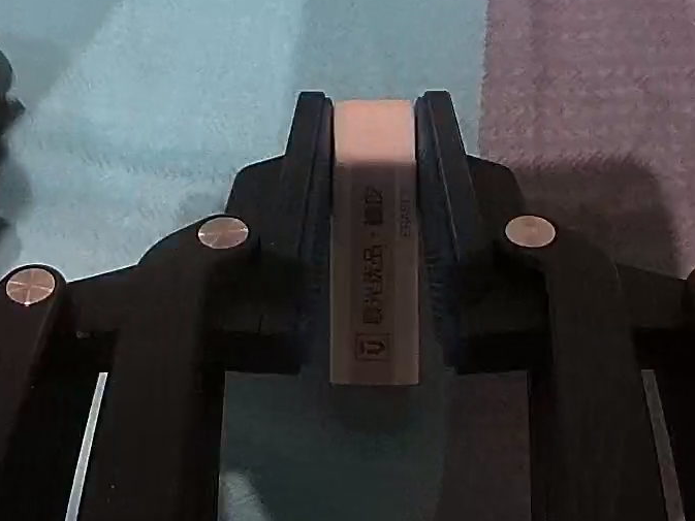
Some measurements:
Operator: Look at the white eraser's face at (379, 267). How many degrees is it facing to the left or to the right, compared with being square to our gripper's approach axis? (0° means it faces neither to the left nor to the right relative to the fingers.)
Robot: 2° right
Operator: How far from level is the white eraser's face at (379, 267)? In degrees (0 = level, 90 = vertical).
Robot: 10°
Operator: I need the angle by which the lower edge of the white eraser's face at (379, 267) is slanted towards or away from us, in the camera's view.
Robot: 7° away
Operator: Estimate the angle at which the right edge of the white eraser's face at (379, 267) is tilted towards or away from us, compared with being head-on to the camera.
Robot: 3° away
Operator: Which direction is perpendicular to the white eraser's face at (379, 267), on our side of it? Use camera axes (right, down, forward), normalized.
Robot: [0.00, 0.11, -0.99]
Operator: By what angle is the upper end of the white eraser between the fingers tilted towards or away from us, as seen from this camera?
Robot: 5° towards
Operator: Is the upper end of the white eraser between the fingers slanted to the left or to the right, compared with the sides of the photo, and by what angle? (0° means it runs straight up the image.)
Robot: 1° right
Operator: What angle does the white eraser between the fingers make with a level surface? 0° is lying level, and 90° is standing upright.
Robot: 9°
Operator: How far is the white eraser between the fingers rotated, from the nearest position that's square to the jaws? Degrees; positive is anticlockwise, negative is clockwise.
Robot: -1
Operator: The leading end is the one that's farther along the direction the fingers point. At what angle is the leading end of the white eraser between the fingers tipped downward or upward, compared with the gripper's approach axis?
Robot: 53° up
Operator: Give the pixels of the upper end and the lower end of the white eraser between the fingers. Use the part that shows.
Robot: (377, 100) and (373, 387)
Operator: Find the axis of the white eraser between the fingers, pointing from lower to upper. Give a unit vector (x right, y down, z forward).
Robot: [0.02, -0.99, -0.11]
